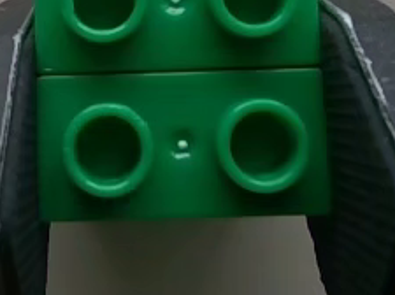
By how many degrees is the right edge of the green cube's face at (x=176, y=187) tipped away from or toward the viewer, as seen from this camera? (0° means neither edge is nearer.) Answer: 4 degrees away.
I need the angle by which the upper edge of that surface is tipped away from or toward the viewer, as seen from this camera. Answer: 7 degrees toward.
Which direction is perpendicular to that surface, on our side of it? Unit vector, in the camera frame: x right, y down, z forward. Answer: x=0.09, y=0.06, z=-0.99
